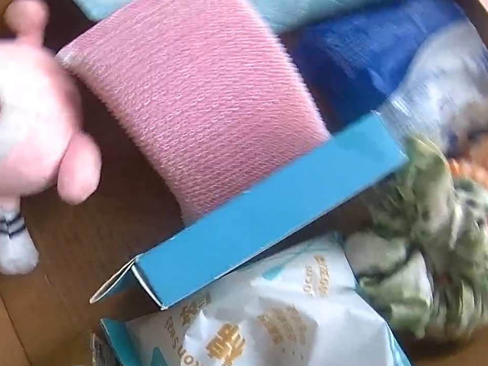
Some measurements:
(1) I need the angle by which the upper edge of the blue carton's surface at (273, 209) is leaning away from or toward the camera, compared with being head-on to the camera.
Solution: Away from the camera by 4°
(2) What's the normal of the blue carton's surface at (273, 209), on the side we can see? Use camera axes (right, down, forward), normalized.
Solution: [0.07, -0.14, -0.99]
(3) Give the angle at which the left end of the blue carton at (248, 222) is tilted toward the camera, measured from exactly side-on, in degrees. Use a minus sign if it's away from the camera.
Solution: 7
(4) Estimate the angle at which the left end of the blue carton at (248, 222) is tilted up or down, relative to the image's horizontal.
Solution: Down by 31°
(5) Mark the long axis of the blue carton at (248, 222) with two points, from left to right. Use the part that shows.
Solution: (98, 312) and (392, 133)
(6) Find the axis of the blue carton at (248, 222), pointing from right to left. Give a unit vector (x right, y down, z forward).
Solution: [-0.84, 0.52, -0.14]
